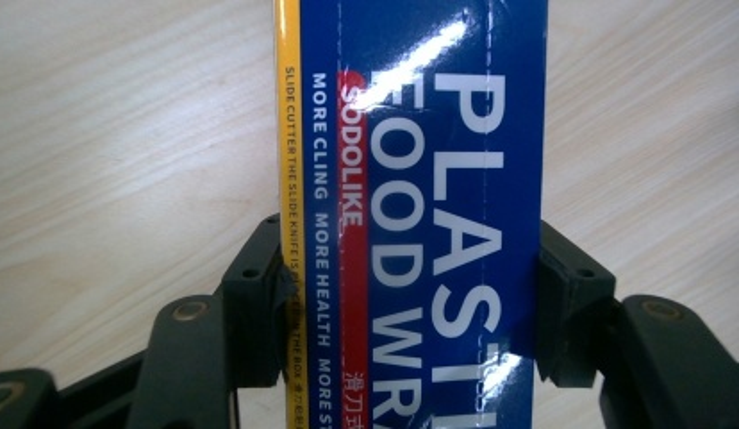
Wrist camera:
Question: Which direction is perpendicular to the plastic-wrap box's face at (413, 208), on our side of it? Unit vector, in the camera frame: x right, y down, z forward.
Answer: x=0.10, y=0.14, z=-0.98

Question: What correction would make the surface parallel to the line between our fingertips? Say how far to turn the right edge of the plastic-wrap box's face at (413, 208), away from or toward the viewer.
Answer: Turn it toward the viewer by 5 deg

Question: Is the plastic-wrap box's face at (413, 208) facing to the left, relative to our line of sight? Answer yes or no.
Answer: No

